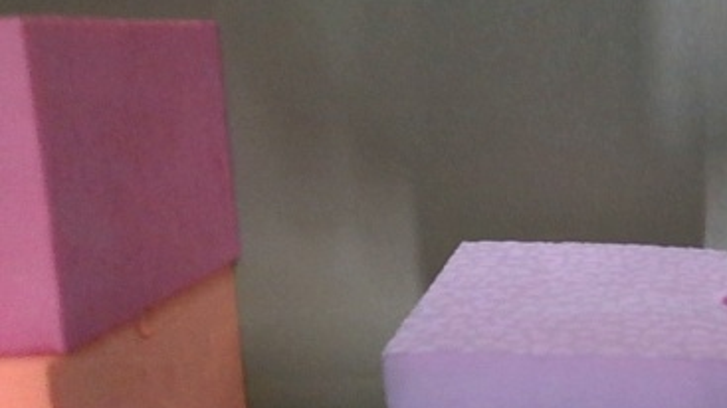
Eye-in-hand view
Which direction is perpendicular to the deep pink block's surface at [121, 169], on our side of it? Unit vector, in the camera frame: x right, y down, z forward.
x=0.94, y=-0.01, z=-0.35
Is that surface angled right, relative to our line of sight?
yes
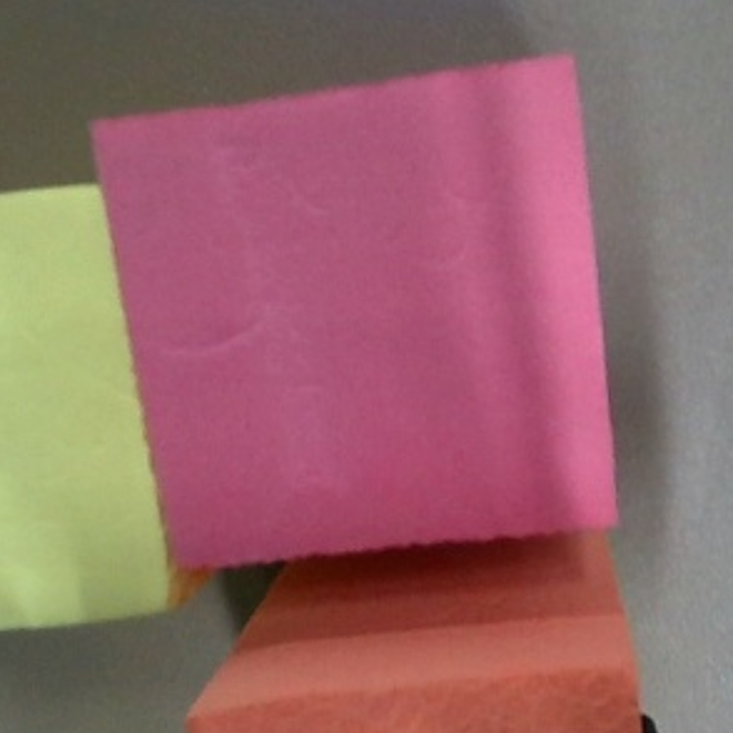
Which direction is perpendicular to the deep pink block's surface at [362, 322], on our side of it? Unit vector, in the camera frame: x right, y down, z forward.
x=-0.16, y=0.15, z=-0.98
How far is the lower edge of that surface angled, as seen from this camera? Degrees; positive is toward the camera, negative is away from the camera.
-6
